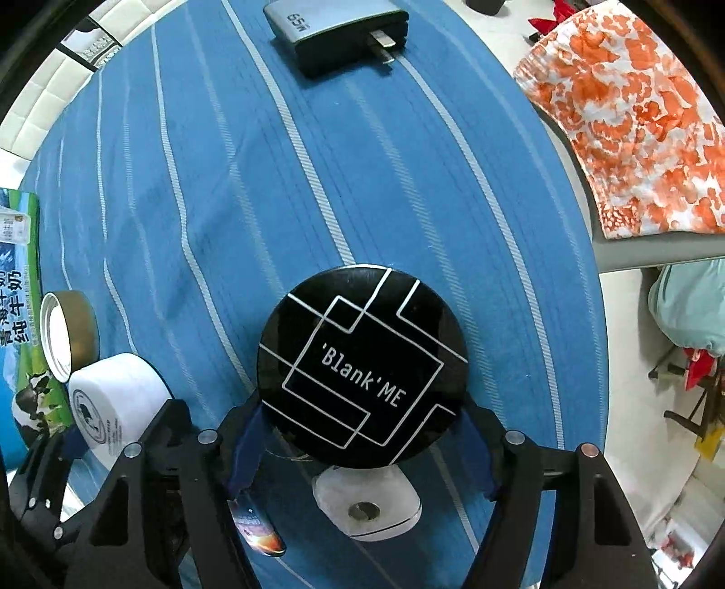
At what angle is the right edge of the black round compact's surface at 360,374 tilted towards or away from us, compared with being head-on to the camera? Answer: 0 degrees
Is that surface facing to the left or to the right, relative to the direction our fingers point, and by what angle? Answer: 0 degrees
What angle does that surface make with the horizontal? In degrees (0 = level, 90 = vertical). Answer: 3 degrees
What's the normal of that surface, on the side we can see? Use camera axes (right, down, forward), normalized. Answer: x=0.01, y=0.02, z=-1.00
